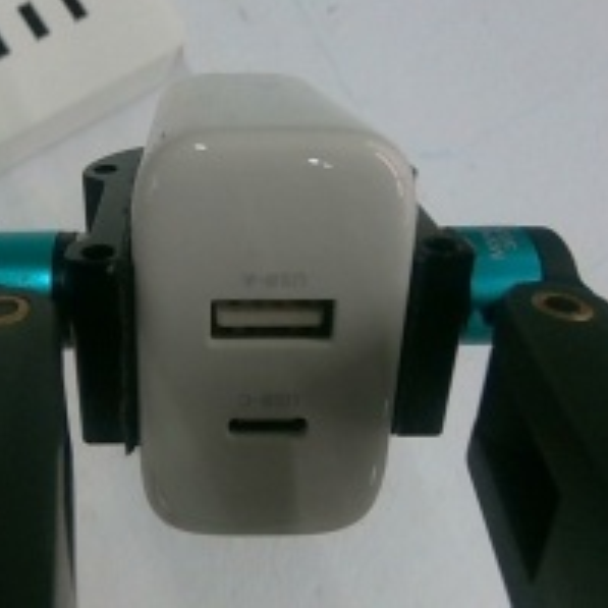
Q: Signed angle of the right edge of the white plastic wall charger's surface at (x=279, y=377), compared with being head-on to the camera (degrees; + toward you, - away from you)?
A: -8
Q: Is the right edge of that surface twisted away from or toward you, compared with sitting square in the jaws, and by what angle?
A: 1 degree toward
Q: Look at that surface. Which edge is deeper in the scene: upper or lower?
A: lower
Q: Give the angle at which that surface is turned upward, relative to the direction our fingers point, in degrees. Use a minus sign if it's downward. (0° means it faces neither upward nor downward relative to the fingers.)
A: -1
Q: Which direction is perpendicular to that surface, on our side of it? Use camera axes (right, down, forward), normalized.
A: [0.15, 0.41, -0.90]
